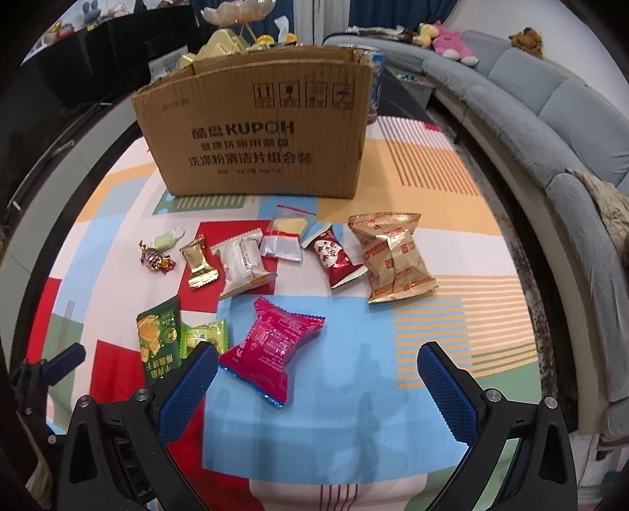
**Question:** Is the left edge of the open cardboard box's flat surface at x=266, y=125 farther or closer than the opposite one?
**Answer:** farther

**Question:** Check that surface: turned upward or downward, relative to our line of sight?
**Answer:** down

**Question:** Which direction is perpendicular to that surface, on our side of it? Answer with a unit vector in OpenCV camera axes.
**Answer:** x=-0.09, y=0.85, z=-0.52

